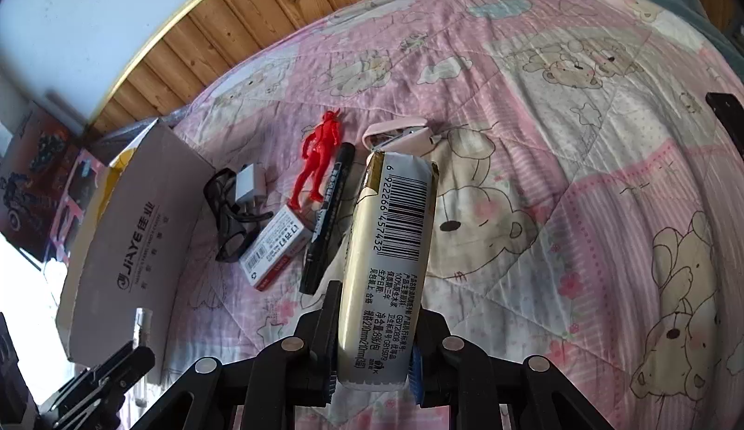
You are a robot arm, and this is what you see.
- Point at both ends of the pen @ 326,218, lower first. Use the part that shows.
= 306,294 and 348,142
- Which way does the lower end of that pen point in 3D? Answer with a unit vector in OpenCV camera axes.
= (-0.19, 0.90, -0.39)
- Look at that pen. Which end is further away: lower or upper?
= upper
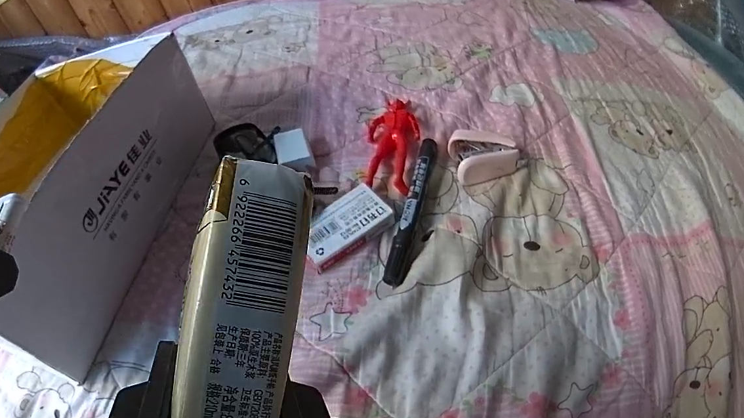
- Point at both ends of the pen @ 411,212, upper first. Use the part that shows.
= 429,138 and 389,285
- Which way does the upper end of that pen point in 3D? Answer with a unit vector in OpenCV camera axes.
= (0.28, -0.78, 0.56)
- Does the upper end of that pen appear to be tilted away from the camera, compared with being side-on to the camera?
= yes
